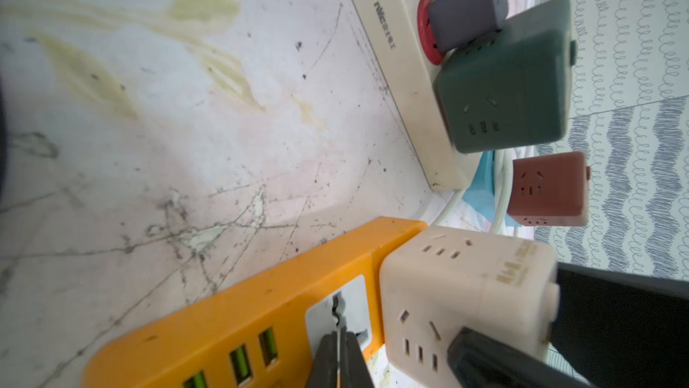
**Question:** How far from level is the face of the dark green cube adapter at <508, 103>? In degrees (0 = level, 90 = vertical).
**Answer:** 89°

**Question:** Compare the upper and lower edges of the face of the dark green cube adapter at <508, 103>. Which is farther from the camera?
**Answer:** the lower edge

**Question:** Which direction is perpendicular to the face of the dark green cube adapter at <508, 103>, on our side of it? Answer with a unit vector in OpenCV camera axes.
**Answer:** x=-0.50, y=0.69, z=-0.52

